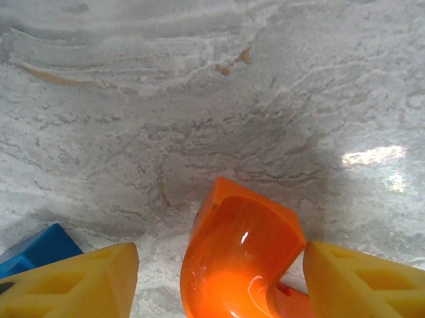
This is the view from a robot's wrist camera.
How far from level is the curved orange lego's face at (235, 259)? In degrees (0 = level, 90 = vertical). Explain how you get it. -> Normal (right, down, forward): [-0.03, 0.18, -0.98]
Up: [-0.10, 0.34, -0.94]
Result: 10°
